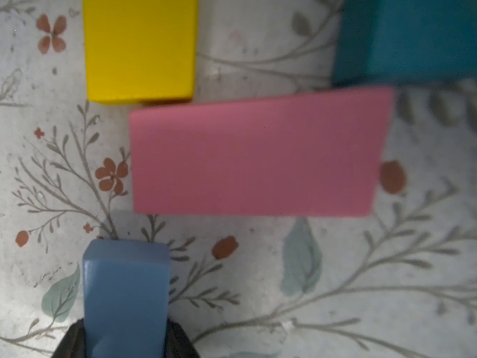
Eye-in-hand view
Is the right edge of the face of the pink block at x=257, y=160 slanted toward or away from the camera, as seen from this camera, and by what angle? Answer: 14 degrees away
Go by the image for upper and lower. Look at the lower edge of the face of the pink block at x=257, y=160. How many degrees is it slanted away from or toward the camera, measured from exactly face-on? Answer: 8 degrees away
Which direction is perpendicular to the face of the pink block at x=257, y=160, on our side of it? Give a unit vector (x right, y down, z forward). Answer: x=0.18, y=0.19, z=-0.97
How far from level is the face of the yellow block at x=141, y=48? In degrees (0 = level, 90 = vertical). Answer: 1 degree
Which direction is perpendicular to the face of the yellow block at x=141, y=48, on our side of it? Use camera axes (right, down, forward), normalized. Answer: x=0.17, y=0.18, z=-0.97
